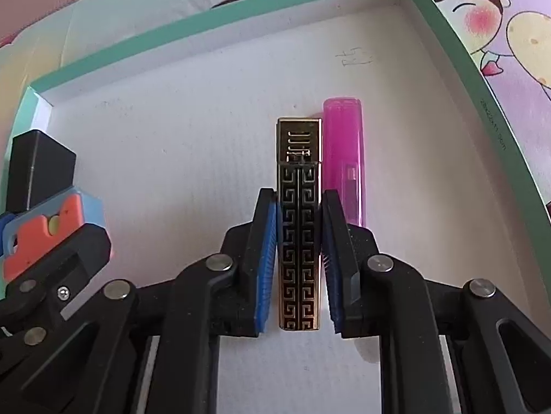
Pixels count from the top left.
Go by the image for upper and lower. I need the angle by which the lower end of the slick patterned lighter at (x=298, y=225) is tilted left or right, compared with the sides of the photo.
0°.
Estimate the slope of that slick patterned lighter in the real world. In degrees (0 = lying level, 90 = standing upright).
27°.
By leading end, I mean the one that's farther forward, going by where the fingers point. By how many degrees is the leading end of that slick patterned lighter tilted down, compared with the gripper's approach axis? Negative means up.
-69
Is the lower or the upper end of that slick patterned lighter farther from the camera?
Lower.
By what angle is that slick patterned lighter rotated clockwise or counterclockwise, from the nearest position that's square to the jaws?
0°.
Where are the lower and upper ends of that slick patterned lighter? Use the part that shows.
(x=298, y=331) and (x=299, y=118)
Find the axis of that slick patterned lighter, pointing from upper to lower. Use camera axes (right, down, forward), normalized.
x=0.00, y=0.98, z=0.18
